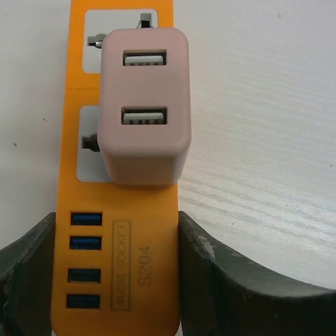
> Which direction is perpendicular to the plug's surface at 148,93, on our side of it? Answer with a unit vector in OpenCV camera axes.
[0.05, -0.26, -0.96]
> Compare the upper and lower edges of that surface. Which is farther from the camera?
the upper edge
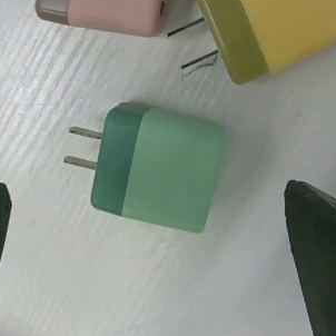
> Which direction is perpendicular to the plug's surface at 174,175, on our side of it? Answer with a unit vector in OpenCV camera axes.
[-0.10, 0.28, -0.96]
